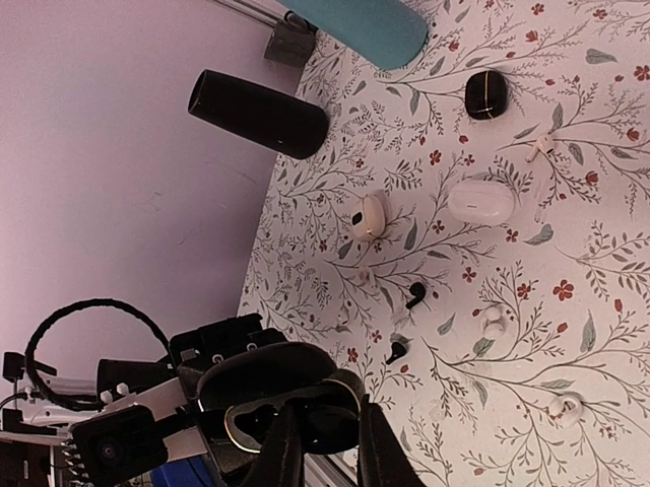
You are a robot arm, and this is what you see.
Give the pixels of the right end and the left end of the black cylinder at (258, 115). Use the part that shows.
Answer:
(323, 143) and (193, 89)
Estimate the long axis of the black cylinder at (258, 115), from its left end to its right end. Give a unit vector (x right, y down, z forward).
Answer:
(0.80, 0.22, 0.56)
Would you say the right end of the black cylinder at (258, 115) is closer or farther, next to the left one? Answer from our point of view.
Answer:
Farther
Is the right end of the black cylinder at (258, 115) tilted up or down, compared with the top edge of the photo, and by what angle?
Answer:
22 degrees down
